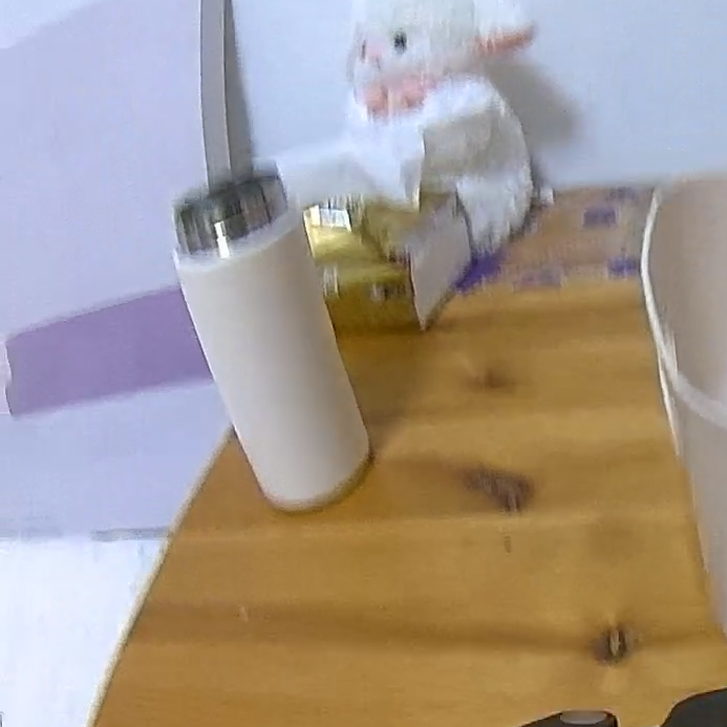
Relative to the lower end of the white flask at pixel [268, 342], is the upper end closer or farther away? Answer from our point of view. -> closer
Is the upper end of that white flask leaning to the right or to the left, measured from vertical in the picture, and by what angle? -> to the left by 19 deg
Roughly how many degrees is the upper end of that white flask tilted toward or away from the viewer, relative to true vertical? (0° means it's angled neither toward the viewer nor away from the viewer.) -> away from the viewer by 1 deg
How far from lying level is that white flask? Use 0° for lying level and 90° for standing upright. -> 89 deg
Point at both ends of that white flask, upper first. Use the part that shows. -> [222, 179] and [330, 501]
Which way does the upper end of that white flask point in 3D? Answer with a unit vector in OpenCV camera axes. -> x=-0.29, y=-0.85, z=-0.44
